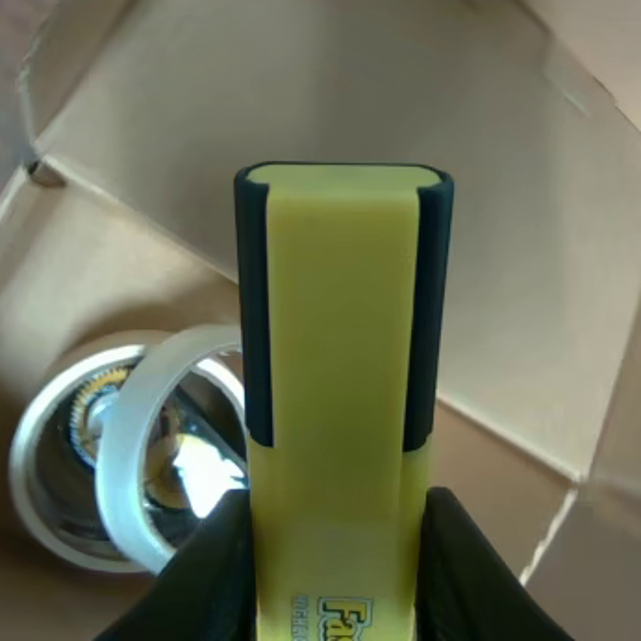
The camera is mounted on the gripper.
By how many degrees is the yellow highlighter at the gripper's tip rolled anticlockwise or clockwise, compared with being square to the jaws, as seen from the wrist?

2 degrees anticlockwise.

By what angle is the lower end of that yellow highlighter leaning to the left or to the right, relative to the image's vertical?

1 degree right.

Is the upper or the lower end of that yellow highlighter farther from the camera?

Lower.

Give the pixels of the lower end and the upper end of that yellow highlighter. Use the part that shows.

column 344, row 640 and column 335, row 163

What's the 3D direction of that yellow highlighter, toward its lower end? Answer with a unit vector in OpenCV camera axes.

(0.03, 0.94, 0.34)

